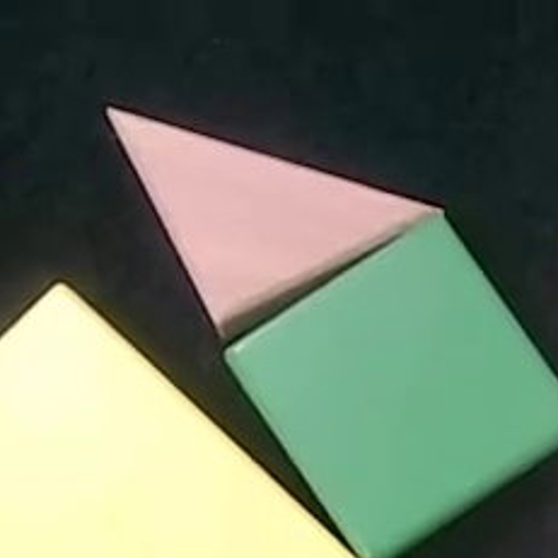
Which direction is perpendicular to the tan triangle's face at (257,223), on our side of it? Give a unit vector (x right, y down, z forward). x=-0.16, y=-0.45, z=-0.88
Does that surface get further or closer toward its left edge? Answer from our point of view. Further
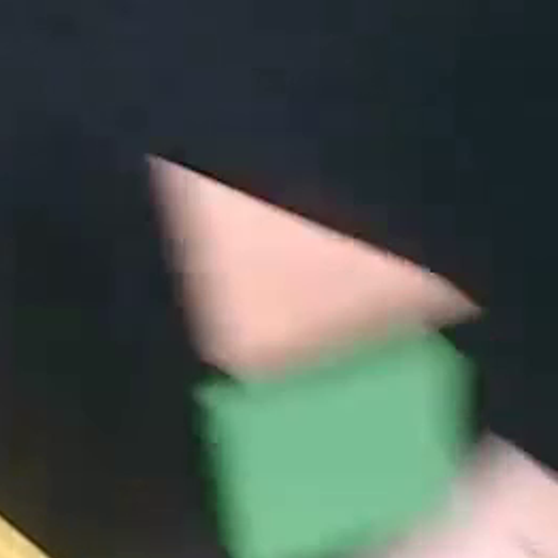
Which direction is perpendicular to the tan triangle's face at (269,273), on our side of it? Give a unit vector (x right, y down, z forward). x=0.33, y=0.26, z=-0.91
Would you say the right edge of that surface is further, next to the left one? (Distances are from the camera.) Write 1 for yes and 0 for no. 1
